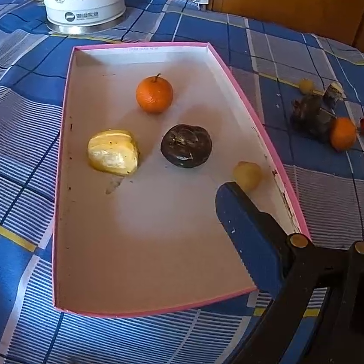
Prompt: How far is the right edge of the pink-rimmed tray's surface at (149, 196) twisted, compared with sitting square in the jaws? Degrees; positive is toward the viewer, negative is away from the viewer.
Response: 3

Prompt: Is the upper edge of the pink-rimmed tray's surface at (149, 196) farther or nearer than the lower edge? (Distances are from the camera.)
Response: Farther

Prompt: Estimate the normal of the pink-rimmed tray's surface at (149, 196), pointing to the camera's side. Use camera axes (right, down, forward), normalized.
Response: (0.18, -0.51, -0.84)

